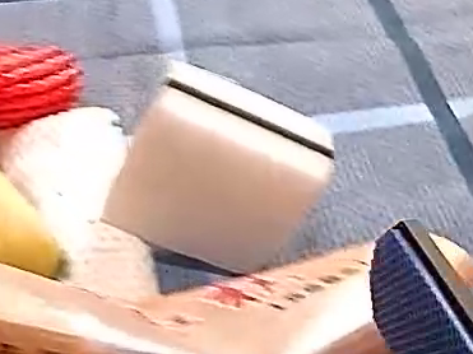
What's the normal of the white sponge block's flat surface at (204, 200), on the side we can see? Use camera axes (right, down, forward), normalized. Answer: (-0.15, 0.65, -0.74)
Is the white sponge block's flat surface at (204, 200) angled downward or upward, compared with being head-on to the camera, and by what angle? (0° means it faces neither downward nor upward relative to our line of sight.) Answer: Down by 43°
